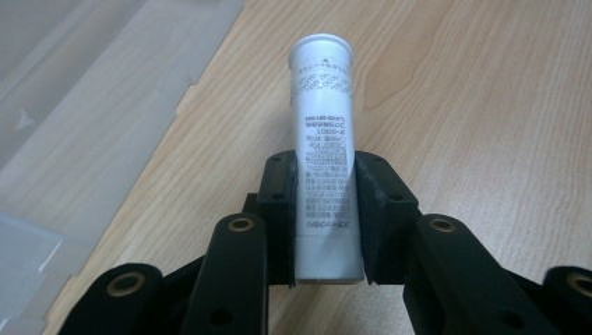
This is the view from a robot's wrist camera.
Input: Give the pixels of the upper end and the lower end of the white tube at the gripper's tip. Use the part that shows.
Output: column 316, row 34 and column 328, row 282
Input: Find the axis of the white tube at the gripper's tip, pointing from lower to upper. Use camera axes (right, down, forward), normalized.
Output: x=-0.02, y=-0.97, z=0.24
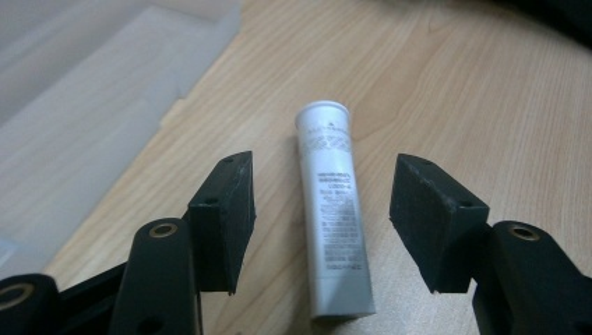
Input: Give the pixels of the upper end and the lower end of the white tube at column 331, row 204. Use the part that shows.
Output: column 320, row 101 and column 343, row 317
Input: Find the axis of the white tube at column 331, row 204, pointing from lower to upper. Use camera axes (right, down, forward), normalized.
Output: x=-0.05, y=-0.88, z=0.48
